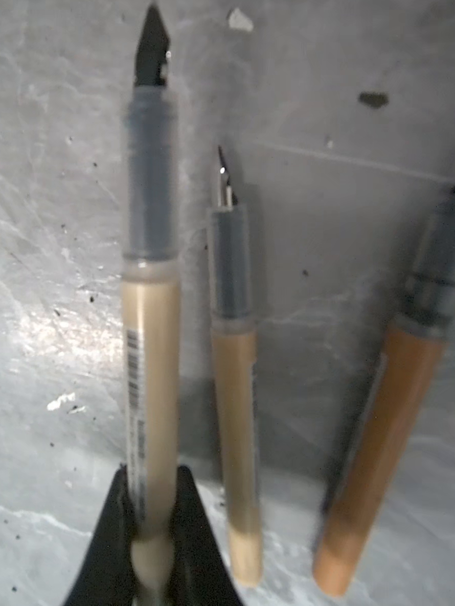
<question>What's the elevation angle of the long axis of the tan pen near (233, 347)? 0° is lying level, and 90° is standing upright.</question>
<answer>3 deg.</answer>
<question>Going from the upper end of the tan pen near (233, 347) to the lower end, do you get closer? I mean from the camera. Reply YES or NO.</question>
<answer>NO</answer>
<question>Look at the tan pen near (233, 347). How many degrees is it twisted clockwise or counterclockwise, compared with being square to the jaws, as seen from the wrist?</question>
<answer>Counterclockwise by 5 deg.</answer>
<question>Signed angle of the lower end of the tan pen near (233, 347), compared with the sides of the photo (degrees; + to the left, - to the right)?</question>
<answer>-3</answer>
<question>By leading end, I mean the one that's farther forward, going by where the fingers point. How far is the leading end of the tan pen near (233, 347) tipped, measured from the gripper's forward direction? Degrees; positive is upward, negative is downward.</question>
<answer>73</answer>
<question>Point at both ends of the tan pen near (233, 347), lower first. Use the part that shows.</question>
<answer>(246, 586) and (223, 147)</answer>
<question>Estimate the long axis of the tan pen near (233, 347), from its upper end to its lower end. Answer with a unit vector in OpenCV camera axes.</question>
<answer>(0.05, 0.97, 0.22)</answer>
